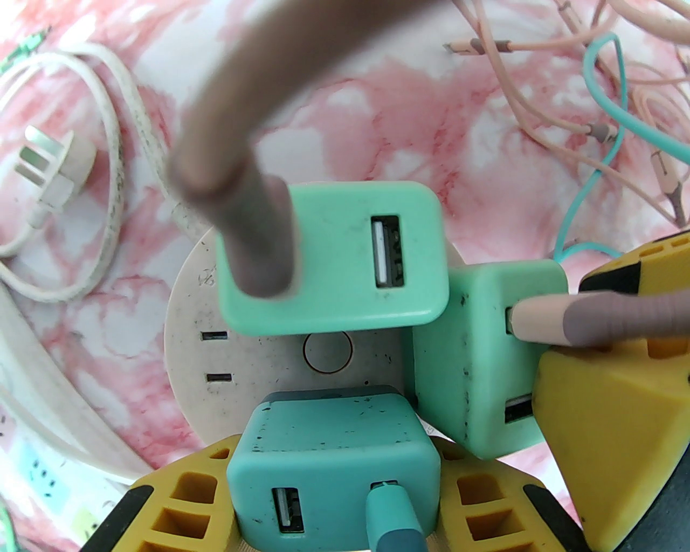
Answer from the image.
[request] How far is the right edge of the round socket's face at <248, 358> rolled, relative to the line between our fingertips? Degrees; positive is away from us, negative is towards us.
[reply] -1
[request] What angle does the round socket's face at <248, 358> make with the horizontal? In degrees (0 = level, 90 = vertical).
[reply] 2°
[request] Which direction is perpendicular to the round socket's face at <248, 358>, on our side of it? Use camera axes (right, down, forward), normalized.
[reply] (0.05, 0.03, -1.00)
